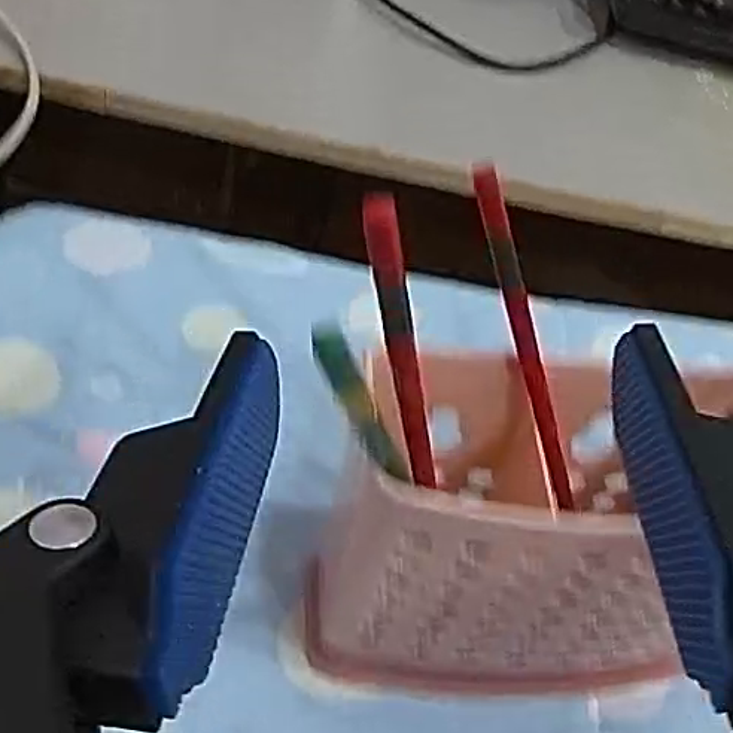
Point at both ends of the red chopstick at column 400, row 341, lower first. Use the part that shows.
column 427, row 489 and column 375, row 193
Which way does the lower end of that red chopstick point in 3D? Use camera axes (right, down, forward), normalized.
x=0.14, y=0.66, z=0.74
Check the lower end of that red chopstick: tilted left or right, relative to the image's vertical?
Right
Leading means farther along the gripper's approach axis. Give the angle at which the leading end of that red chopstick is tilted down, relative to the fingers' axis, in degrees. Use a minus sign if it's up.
73
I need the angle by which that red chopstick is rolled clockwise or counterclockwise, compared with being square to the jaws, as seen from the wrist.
6° counterclockwise
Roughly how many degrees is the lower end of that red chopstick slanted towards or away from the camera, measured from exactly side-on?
48° away from the camera
